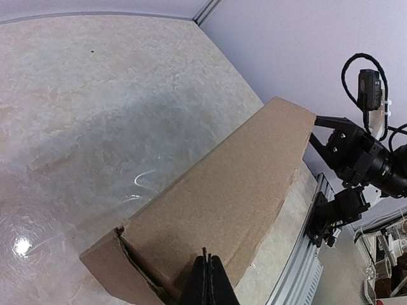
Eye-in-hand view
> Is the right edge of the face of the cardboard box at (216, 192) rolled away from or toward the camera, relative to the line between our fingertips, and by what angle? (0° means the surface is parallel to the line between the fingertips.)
Away by 17 degrees
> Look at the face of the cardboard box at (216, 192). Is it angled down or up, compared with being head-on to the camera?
Up
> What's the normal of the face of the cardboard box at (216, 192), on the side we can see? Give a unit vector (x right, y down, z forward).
[0.28, -0.71, -0.65]
